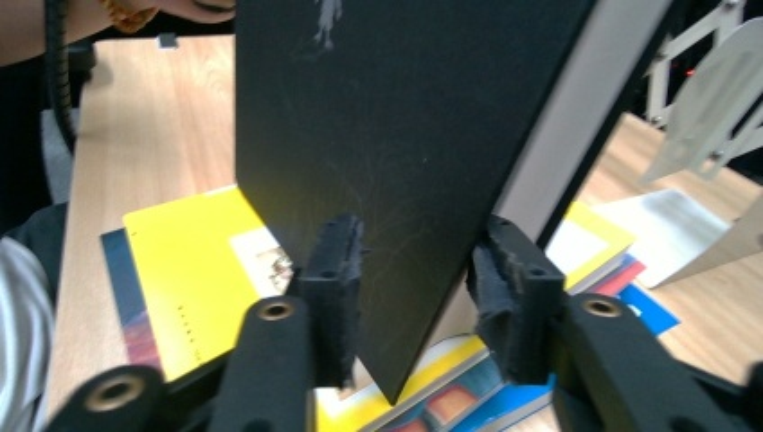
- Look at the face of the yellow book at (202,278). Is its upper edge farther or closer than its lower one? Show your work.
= Normal (right, down, forward): (0.08, -0.74, -0.66)
Result: farther
